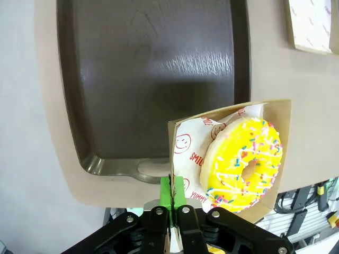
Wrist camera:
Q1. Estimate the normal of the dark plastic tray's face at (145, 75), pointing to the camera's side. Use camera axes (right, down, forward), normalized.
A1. [-0.01, 0.35, -0.94]

